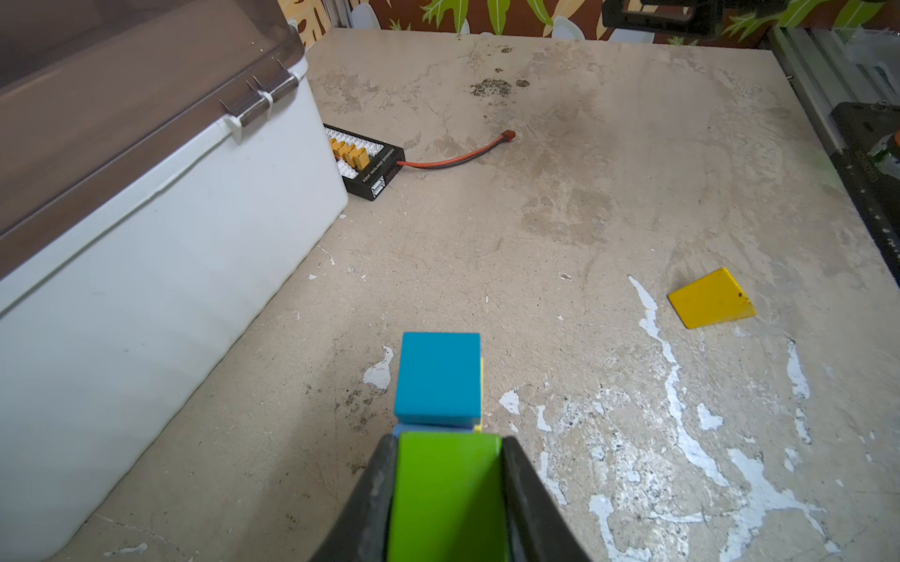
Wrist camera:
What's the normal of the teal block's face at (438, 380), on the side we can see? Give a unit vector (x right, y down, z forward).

(-0.06, -0.54, -0.84)

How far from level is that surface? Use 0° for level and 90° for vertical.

0 degrees

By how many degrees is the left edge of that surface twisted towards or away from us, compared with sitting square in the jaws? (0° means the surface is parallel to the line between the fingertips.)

4 degrees away from us

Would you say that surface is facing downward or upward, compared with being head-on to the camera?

upward

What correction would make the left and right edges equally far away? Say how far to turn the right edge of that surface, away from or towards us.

turn it 5 degrees away from us

